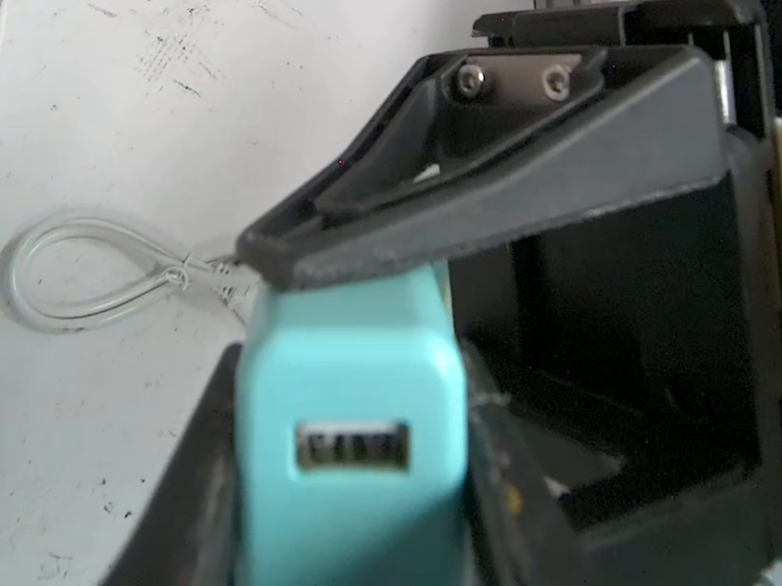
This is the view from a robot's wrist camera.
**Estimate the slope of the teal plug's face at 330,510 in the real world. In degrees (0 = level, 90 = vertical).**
49 deg

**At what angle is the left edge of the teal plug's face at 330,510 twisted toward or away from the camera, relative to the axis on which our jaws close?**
0 deg

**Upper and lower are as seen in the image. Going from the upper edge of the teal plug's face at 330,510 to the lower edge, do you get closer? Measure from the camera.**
no

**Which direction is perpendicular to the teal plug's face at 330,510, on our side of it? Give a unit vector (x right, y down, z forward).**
[0.08, 0.39, -0.92]

